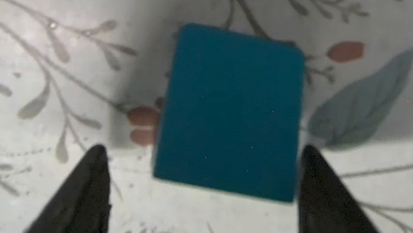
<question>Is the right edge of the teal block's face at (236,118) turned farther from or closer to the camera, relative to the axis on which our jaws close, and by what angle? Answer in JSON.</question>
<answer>{"direction": "farther", "degrees": 4}</answer>
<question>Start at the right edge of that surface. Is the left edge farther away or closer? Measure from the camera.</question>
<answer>Closer</answer>
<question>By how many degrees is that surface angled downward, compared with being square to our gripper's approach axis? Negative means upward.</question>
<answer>-41</answer>
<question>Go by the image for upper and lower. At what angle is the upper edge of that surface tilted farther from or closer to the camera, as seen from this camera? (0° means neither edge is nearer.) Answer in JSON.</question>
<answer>{"direction": "closer", "degrees": 8}</answer>
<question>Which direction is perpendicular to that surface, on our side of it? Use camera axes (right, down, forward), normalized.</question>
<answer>[0.08, 0.13, -0.99]</answer>
